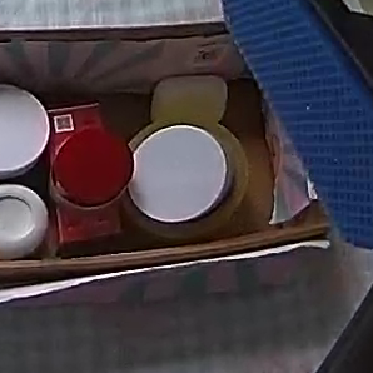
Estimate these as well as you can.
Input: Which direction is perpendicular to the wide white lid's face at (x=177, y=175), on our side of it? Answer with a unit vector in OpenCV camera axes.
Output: (-0.23, -0.05, -0.97)
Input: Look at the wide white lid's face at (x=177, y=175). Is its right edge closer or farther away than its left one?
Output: closer
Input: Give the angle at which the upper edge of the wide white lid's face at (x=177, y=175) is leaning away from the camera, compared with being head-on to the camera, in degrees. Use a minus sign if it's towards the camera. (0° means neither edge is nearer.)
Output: 4
